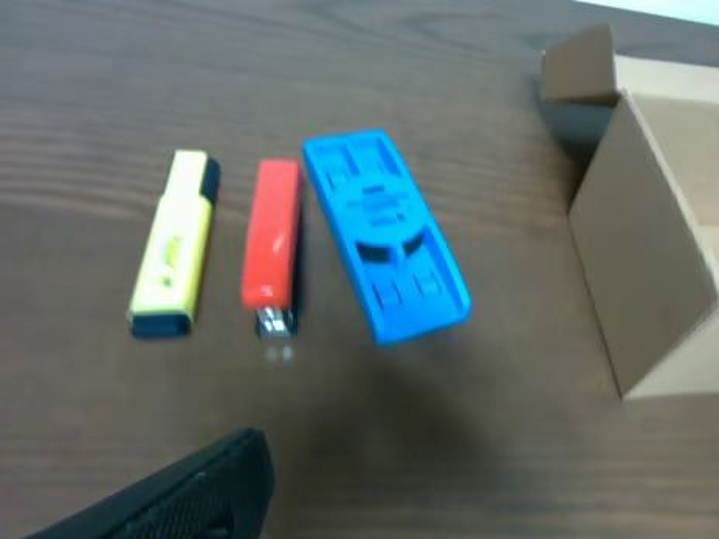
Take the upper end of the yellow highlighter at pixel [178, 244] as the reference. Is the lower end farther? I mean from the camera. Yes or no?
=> no
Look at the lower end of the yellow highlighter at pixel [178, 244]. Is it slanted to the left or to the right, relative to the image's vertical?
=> left
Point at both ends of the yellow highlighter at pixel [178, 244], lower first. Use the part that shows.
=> [155, 339] and [200, 151]
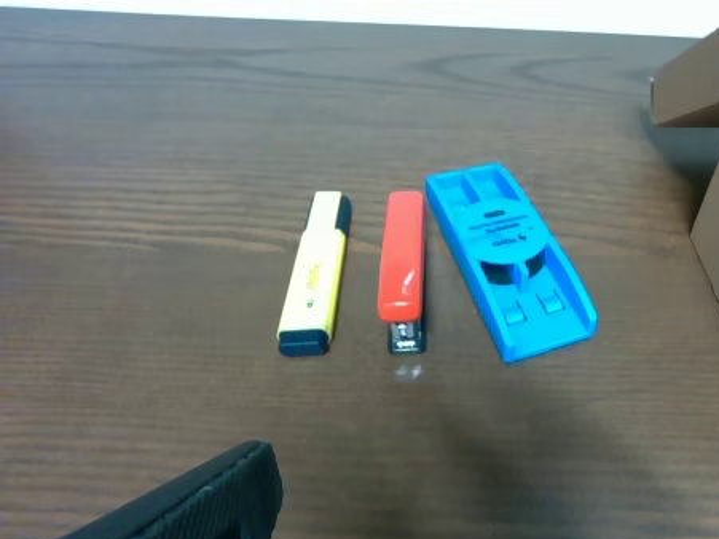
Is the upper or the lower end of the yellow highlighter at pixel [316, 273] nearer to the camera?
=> lower
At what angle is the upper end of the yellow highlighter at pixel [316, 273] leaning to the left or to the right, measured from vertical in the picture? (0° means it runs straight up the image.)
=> 11° right
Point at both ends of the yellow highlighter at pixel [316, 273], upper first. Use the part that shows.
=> [332, 190] and [300, 357]
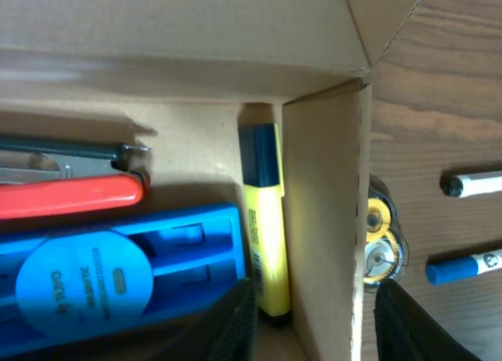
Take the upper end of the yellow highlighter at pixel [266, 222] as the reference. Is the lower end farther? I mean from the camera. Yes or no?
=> yes
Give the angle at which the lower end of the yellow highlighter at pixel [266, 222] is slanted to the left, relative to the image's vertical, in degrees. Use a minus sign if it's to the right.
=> -4
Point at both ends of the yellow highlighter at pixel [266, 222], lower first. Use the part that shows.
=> [273, 324] and [259, 125]
